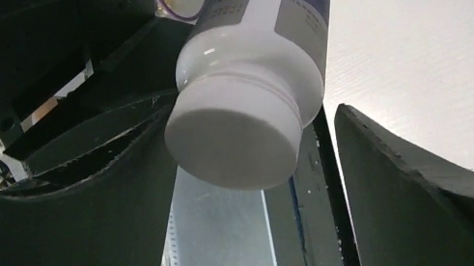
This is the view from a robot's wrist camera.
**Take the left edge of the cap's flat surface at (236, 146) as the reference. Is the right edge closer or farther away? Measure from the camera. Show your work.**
Normal (right, down, forward): (-0.24, 0.69, -0.68)
Result: Closer.

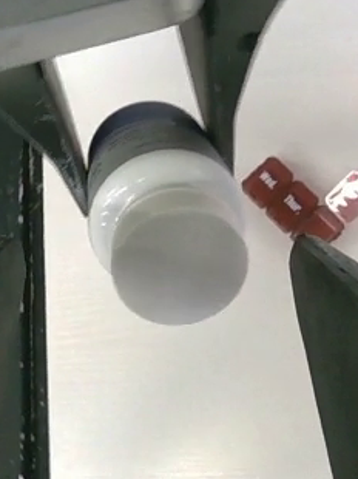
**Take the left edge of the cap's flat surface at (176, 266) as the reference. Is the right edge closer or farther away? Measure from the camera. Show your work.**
Normal (right, down, forward): (0.13, 0.46, -0.88)
Result: Farther away.

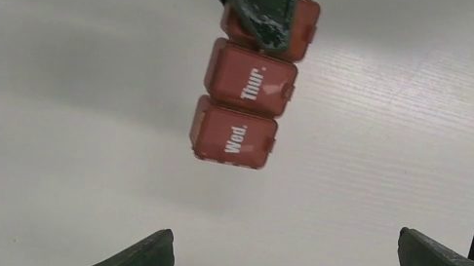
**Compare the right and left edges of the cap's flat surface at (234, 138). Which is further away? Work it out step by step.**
Normal (right, down, forward): (0.21, 0.31, -0.93)
Result: The right edge.

